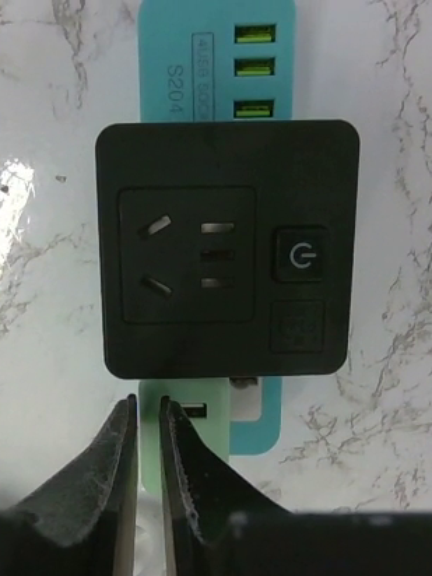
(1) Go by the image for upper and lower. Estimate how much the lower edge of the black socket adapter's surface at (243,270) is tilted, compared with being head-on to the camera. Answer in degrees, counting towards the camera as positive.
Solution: -8
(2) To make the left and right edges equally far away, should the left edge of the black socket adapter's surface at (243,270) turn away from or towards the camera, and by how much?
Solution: Turn it away from the camera by 7°
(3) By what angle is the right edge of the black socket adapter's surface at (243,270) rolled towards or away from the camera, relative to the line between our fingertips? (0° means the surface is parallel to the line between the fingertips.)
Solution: Towards by 2°
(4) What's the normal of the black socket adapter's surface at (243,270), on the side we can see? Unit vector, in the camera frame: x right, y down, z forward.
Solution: (0.08, 0.17, -0.98)
